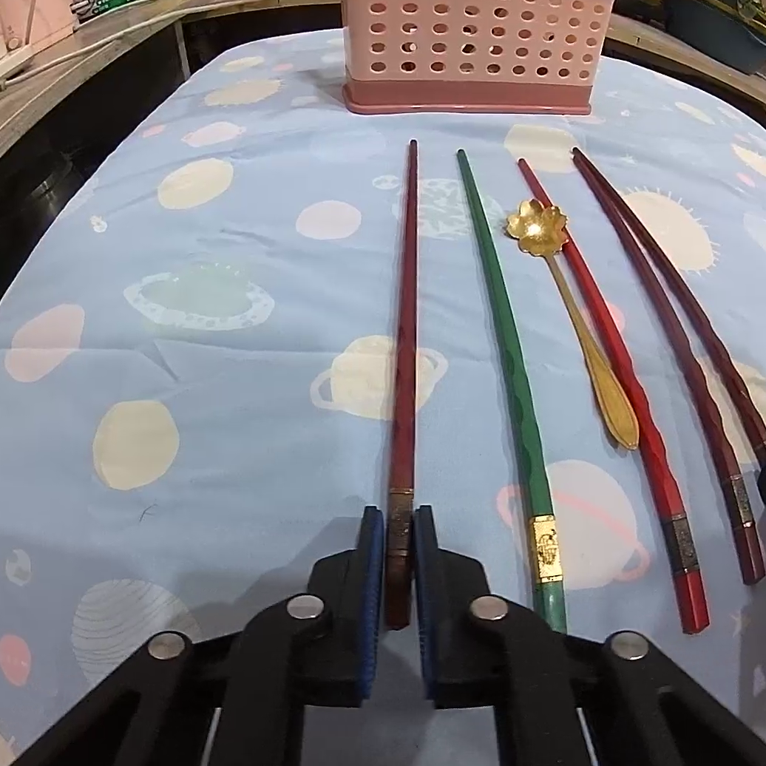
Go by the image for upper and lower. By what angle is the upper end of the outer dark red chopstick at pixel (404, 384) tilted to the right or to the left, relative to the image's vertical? 2° right
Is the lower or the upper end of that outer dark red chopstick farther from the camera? upper
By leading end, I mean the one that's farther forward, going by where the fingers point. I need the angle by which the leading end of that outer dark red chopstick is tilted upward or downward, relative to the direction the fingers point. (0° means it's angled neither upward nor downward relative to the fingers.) 45° up
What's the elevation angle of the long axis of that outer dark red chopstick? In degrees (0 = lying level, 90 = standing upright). 0°
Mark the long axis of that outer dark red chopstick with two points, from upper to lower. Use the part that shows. (412, 140) and (395, 629)
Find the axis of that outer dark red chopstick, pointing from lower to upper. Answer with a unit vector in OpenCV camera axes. [0.05, -0.85, 0.53]
